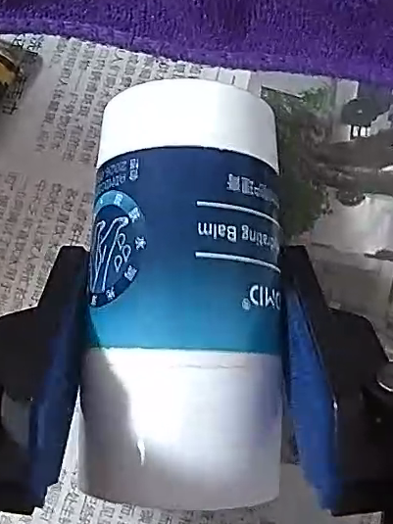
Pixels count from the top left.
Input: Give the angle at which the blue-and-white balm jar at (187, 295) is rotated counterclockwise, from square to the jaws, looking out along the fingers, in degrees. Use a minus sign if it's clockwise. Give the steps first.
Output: Ends: upper (186, 78); lower (187, 509)
Axis, lower to upper (right, down, forward): x=-0.01, y=-0.98, z=0.20
Fingers: x=-0.02, y=-0.49, z=0.87
Result: 0
